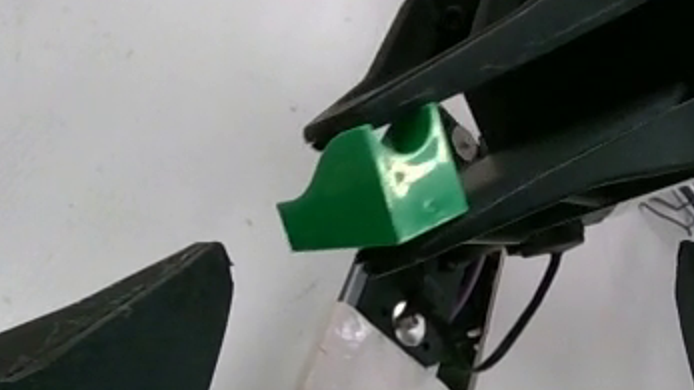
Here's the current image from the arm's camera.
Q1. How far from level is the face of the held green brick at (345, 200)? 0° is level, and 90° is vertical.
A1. 79 degrees.

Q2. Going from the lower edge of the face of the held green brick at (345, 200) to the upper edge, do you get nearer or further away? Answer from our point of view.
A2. Nearer.

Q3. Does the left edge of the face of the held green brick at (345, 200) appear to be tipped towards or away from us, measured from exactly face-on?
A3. Away from us.

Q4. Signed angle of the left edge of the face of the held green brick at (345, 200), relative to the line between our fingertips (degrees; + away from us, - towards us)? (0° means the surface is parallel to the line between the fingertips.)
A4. 39

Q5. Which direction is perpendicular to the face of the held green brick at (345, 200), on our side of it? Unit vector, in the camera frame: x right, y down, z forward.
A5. (-0.74, 0.31, -0.60)

